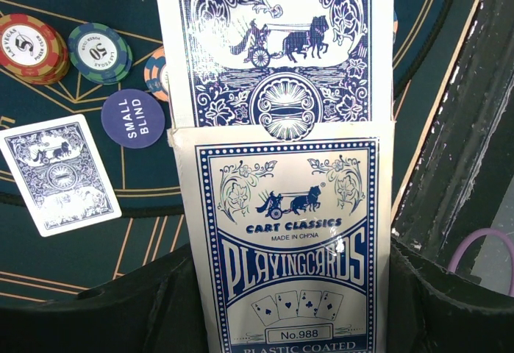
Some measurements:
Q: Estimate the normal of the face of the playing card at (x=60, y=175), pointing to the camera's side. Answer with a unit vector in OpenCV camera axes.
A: x=0.01, y=0.19, z=-0.98
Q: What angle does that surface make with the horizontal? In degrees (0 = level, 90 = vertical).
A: 1 degree.
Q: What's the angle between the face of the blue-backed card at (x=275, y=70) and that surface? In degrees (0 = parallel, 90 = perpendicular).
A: 3 degrees.
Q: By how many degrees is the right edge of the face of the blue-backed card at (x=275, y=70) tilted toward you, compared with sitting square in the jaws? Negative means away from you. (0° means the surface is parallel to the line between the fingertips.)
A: -8
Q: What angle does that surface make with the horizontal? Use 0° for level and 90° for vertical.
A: 3 degrees.
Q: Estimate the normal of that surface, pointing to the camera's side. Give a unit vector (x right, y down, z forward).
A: x=-0.03, y=0.18, z=-0.98
